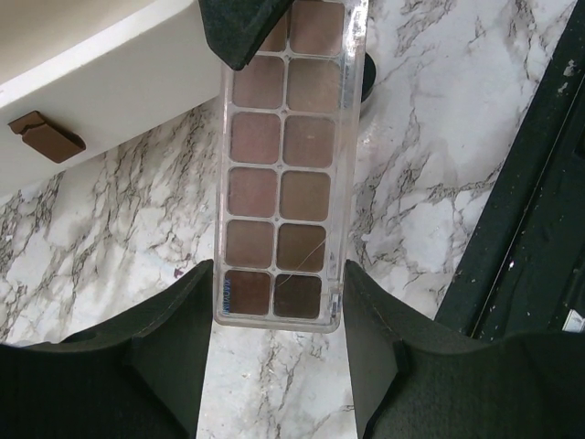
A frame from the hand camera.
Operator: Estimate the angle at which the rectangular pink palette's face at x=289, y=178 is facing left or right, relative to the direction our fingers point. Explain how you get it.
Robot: Normal (right, down, forward): (-0.04, 0.07, -1.00)
Fingers: (0.00, -0.76, 0.65)
Result: left by 2°
